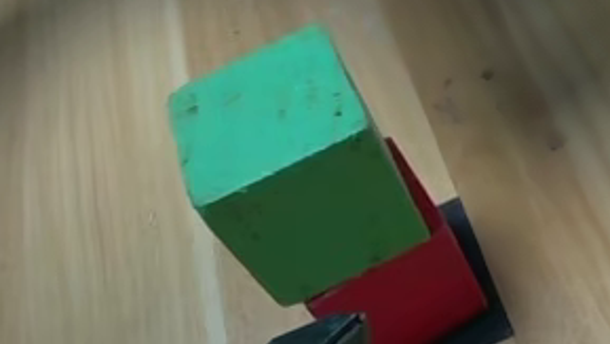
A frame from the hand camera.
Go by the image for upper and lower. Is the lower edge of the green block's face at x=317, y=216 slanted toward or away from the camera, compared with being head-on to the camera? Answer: away from the camera
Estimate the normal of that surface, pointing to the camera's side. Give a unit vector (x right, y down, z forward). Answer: (0.18, 0.59, -0.79)
